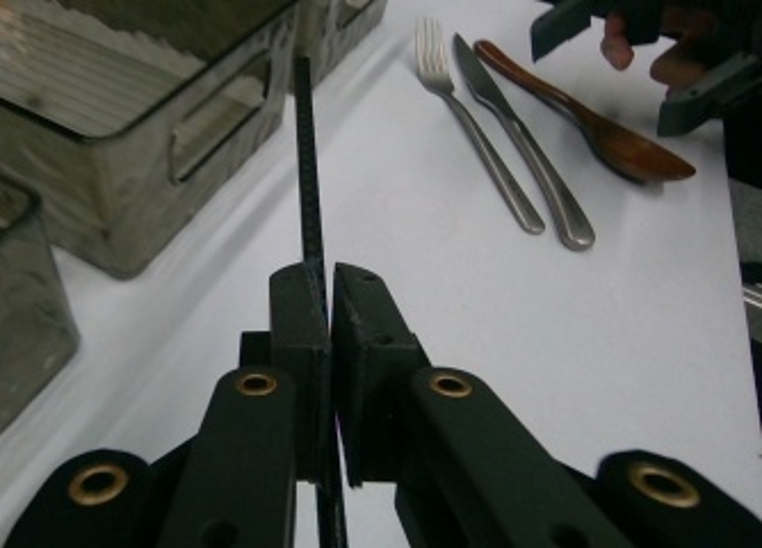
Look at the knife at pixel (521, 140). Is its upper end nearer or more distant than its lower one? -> More distant.
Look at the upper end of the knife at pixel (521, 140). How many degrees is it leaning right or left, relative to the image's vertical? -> 34 degrees left.
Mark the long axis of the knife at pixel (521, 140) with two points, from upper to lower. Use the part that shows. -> (451, 37) and (592, 245)
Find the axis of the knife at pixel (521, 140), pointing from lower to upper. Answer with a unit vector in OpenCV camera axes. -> (-0.25, -0.79, 0.56)
